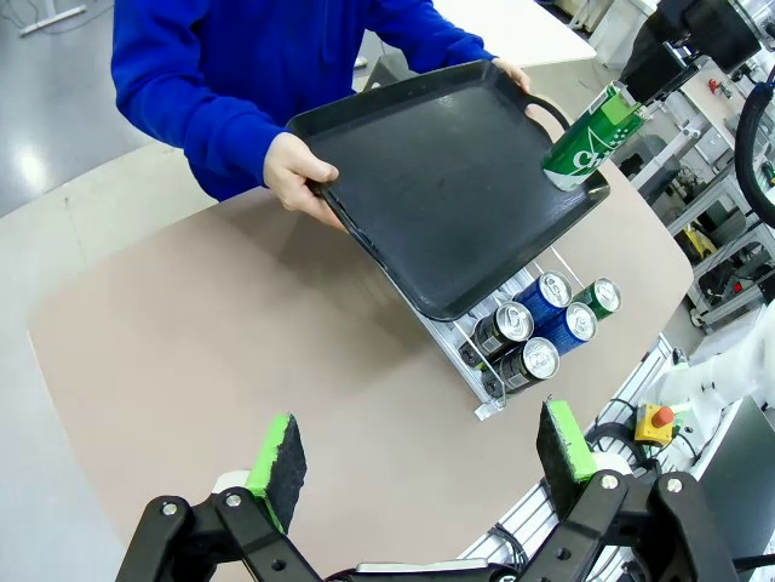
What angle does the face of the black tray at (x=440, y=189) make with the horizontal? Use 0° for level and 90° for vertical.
2 degrees
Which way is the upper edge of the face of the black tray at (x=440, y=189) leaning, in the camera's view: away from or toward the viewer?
away from the viewer
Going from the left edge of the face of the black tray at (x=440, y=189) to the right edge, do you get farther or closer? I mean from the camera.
farther
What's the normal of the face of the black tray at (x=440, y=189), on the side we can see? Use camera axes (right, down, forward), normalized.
[0.25, -0.39, -0.89]
